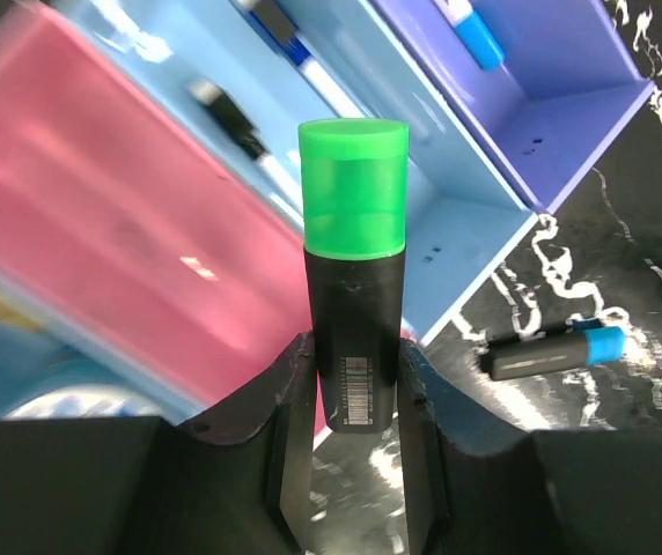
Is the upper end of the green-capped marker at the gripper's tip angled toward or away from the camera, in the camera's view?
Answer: toward
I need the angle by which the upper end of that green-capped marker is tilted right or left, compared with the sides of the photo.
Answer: left by 1°
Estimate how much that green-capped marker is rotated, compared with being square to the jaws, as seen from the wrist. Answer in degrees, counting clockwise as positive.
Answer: -1
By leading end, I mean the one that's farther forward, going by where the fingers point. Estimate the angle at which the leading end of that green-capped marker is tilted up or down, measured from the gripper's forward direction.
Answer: up by 73°
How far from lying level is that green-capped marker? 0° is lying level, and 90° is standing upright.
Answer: 13°
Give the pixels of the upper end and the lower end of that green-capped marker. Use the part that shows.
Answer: 351,119 and 357,432
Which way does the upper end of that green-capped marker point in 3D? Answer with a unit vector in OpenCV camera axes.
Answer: x=-0.04, y=-0.85, z=-0.53
